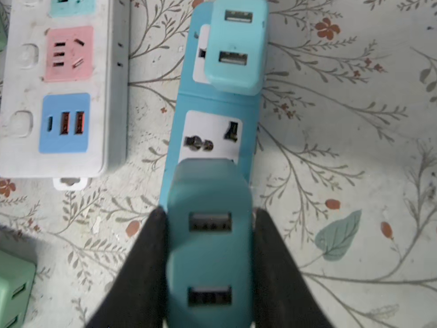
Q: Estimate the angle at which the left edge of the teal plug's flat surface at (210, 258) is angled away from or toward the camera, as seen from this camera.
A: 4° toward
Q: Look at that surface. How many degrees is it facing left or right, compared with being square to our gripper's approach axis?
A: 4° right
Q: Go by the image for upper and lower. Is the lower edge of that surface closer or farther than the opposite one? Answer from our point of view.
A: Farther
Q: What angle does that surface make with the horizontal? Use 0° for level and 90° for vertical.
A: 14°
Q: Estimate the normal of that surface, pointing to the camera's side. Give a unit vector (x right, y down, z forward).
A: x=0.09, y=0.12, z=-0.99
